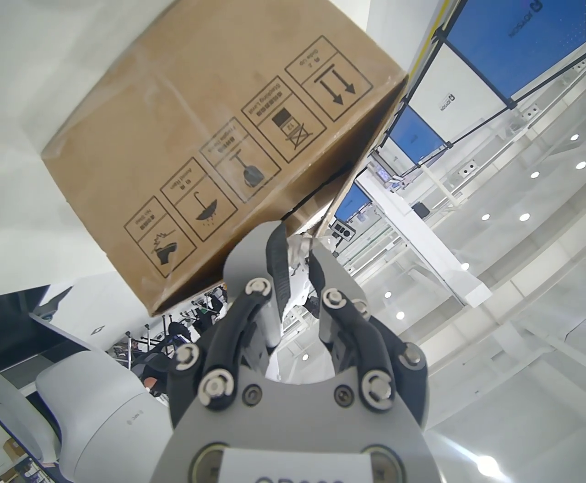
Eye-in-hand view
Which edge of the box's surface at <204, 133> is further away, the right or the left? the left edge
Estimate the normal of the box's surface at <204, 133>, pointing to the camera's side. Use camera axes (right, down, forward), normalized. x=-0.11, y=0.04, z=-0.99
